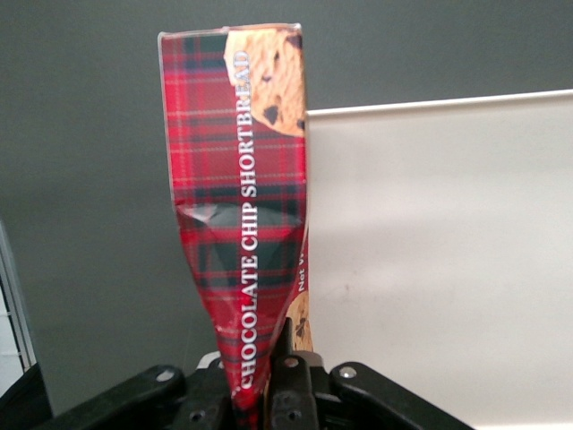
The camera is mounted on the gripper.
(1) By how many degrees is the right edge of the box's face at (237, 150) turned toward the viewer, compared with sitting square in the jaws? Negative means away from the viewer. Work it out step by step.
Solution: Normal (right, down, forward): [-0.06, 0.10, -0.99]
Line between the fingertips: [1.00, -0.01, 0.00]
Result: 3
